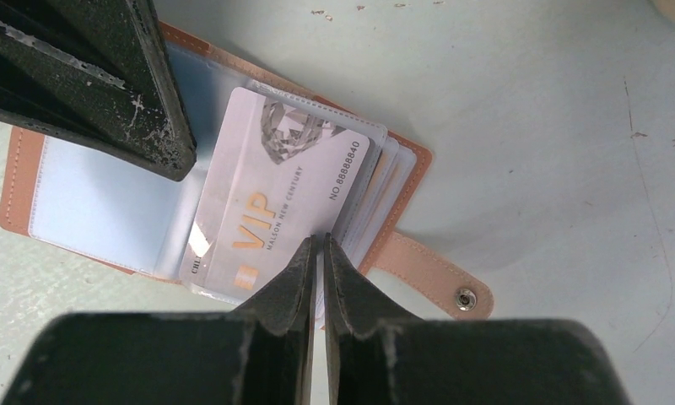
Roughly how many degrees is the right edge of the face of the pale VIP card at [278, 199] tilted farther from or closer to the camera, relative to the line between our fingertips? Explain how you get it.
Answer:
Normal (right, down, forward): (0.04, 0.31, -0.95)
Line between the fingertips: (1.00, 0.00, 0.04)
Result: 0 degrees
